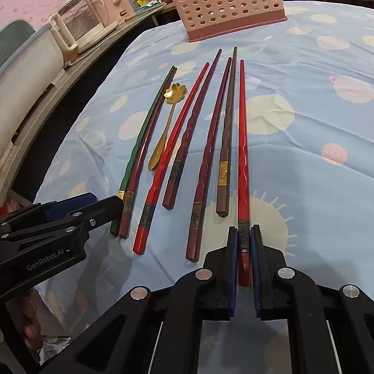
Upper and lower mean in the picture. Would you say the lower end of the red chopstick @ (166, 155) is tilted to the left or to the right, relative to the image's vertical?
To the left
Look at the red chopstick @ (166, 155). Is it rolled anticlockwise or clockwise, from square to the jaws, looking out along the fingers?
Clockwise
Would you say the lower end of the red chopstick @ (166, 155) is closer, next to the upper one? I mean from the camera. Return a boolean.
True
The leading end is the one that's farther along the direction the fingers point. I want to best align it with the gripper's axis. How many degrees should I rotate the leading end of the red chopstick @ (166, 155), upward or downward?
Turn it downward by 48 deg
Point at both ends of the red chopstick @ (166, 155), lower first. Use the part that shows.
(137, 254) and (208, 62)
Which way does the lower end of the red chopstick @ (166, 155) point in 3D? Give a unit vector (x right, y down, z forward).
(-0.24, 0.89, -0.39)
